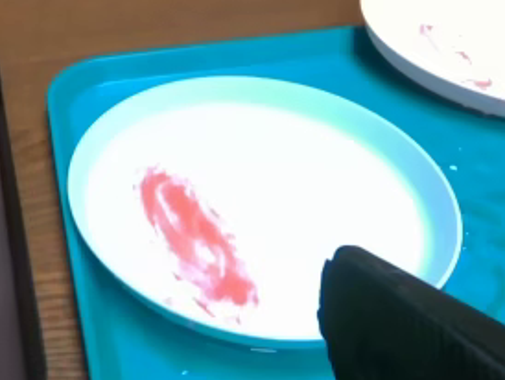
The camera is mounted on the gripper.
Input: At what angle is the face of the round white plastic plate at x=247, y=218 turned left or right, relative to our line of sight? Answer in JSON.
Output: {"direction": "right", "degrees": 9}
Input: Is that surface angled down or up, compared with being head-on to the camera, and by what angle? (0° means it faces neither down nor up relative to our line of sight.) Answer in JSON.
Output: {"direction": "up", "degrees": 43}
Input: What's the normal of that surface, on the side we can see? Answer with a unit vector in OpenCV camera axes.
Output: x=0.11, y=-0.71, z=-0.70
